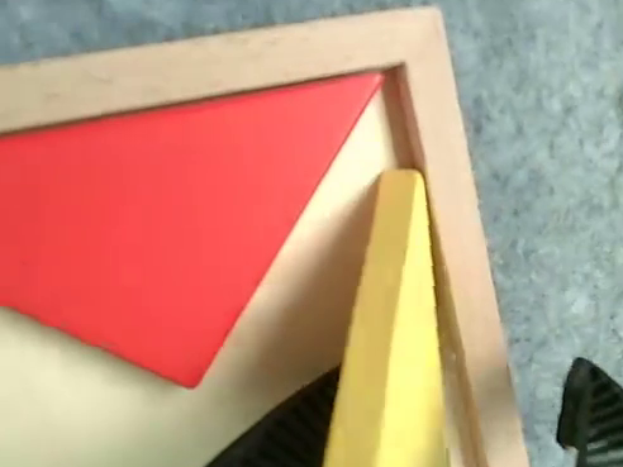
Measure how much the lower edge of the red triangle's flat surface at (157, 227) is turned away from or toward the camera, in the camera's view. Away from the camera by 4 degrees
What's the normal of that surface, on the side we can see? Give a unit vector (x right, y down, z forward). x=0.19, y=0.09, z=-0.98
